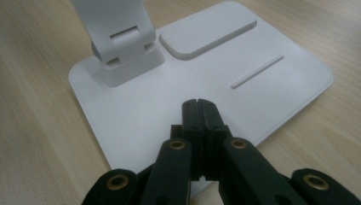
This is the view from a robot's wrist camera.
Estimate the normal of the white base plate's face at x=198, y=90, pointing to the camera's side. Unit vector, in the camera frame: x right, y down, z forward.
(0.03, -0.49, -0.87)

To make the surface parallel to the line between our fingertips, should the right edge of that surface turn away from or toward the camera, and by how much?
turn it toward the camera by 1°

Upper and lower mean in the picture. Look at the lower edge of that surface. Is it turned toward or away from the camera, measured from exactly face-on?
toward the camera

